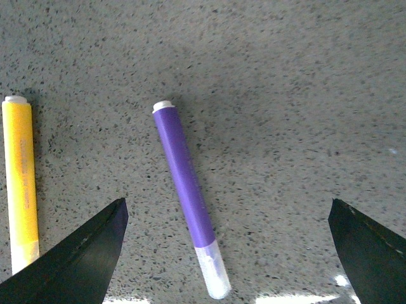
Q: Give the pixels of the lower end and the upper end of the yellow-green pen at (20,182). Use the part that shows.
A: (25,270) and (16,95)
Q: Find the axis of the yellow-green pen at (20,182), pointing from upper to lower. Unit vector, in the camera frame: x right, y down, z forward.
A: [0.04, 1.00, 0.00]
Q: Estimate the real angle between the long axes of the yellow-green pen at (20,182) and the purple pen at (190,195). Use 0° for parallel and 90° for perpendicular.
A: 14°
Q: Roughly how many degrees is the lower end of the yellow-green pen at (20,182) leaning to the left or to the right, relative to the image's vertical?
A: Right by 3°
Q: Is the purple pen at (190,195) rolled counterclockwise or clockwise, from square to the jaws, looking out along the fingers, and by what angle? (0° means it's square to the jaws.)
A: CCW by 21°
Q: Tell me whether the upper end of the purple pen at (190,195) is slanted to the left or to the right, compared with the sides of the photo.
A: Left
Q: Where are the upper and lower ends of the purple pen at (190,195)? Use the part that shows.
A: (162,101) and (221,298)
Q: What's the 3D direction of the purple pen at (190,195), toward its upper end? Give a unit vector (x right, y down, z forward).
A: [-0.29, -0.96, 0.01]
